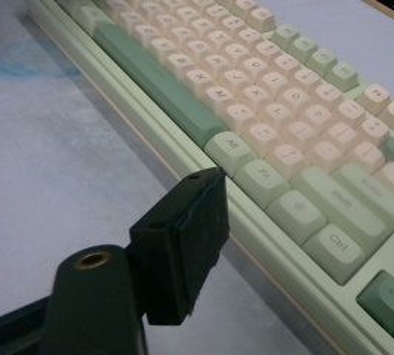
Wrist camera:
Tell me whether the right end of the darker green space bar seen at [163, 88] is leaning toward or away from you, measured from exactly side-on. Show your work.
Ends: right [217, 139]; left [97, 26]
Axis, left to right (right, down, forward): (0.56, 0.62, -0.55)
Result: Toward me
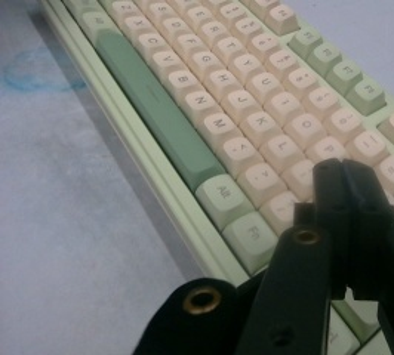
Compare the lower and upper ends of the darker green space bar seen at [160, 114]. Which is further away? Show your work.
Ends: upper [102, 33]; lower [209, 181]
Axis, lower to upper (right, down, forward): (-0.47, -0.70, 0.53)
Result: The upper end
